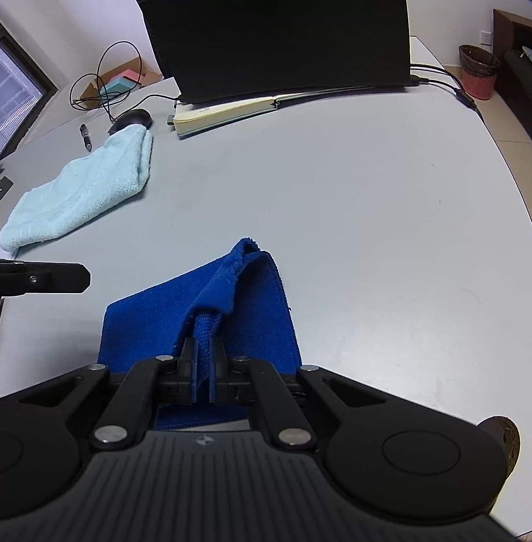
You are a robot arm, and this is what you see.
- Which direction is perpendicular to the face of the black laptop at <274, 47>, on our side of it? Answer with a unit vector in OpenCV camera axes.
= (-0.08, 0.88, -0.47)
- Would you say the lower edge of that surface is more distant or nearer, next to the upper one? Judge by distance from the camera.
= more distant
